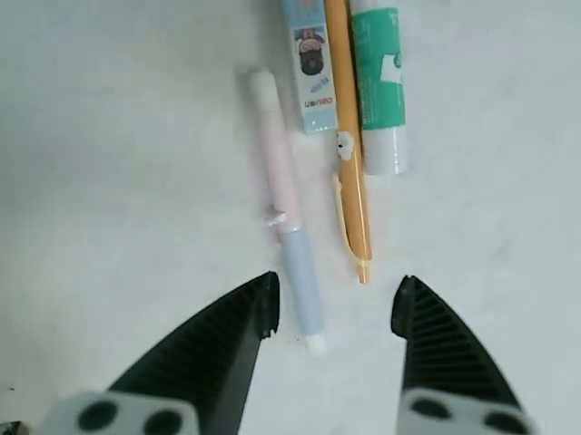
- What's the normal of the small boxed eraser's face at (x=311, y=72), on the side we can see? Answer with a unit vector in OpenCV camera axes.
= x=0.07, y=0.22, z=-0.97
